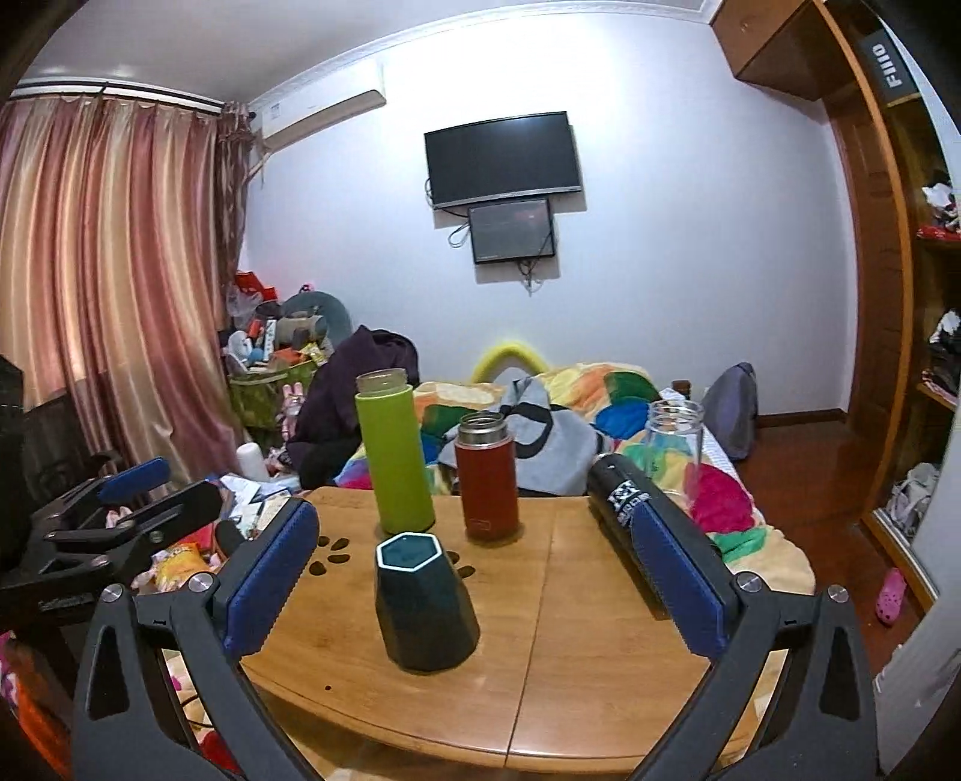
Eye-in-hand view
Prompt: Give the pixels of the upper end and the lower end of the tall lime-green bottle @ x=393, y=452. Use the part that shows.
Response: x=379, y=370 and x=410, y=533

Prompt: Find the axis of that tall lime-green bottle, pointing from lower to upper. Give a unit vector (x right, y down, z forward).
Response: x=-0.11, y=-0.97, z=-0.21

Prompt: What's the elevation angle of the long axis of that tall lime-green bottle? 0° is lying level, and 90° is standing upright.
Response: 89 deg.

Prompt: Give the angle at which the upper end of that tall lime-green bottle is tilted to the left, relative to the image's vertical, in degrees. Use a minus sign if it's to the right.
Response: 11

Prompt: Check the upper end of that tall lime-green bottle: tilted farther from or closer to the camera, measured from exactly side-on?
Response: Closer.

